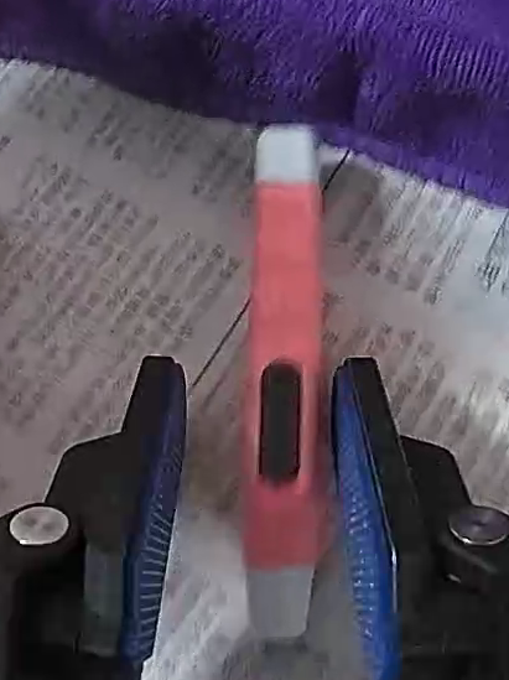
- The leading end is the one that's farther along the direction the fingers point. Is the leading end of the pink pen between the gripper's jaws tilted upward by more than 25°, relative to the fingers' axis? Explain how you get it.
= Ends: upper <287, 126>; lower <280, 638>
Axis, lower to upper (right, down, forward): x=0.03, y=-0.96, z=0.27
Fingers: x=0.00, y=-0.44, z=0.90
Result: Yes.
